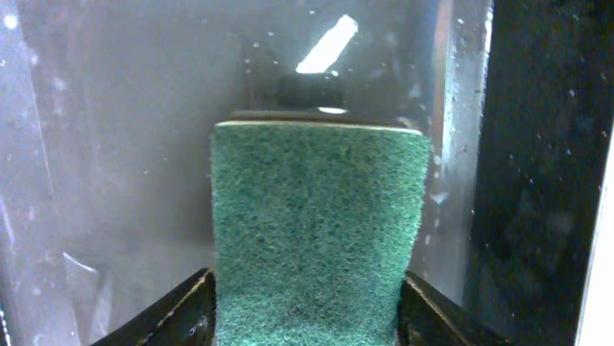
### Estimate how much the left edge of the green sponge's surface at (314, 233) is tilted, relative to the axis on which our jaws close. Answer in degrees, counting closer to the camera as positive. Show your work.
Normal (right, down, forward): x=0.00, y=0.19, z=-0.98
Line between the fingertips: x=1.00, y=0.01, z=0.00
Result: 0

